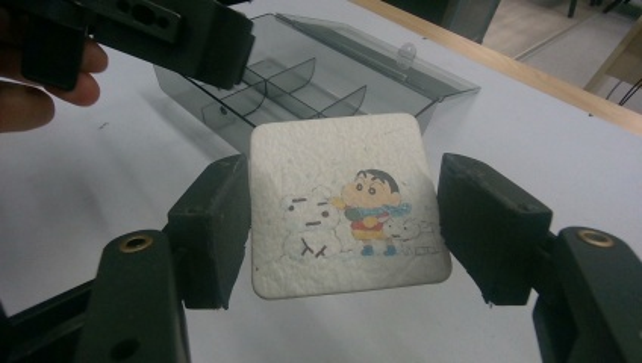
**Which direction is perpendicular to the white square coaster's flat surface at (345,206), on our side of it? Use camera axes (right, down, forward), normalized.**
x=-0.01, y=-0.38, z=-0.93

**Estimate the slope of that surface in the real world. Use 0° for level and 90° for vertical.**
21 degrees

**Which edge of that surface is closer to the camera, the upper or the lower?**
Lower

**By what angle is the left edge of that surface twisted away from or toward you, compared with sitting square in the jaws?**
Away by 1 degree

